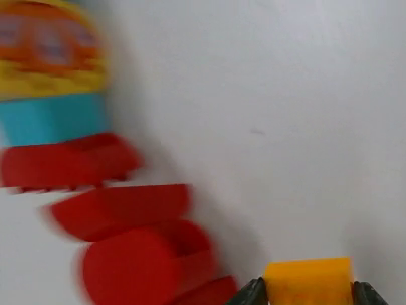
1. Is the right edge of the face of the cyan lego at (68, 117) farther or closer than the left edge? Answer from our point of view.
Farther
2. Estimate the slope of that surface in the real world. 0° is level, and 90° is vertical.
88°
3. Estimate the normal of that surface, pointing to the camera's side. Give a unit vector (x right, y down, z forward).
[0.82, -0.06, -0.57]
